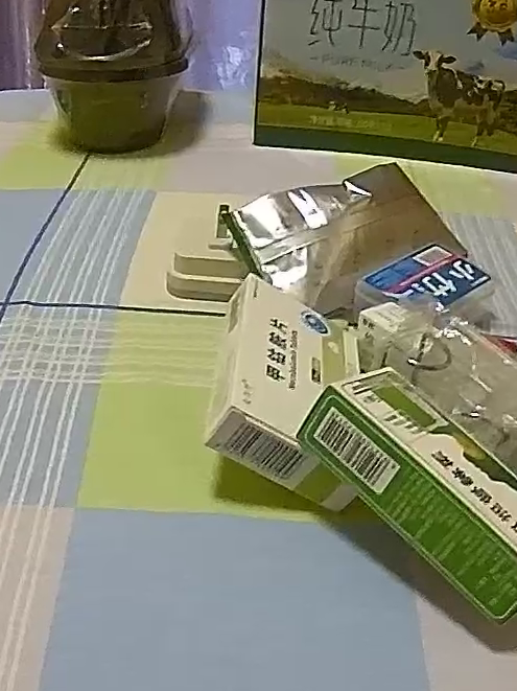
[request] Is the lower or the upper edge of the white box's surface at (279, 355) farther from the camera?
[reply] The upper edge.
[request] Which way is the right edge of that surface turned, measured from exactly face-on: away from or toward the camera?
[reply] Away from the camera.
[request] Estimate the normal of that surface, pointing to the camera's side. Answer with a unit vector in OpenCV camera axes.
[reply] (0.52, -0.71, -0.48)
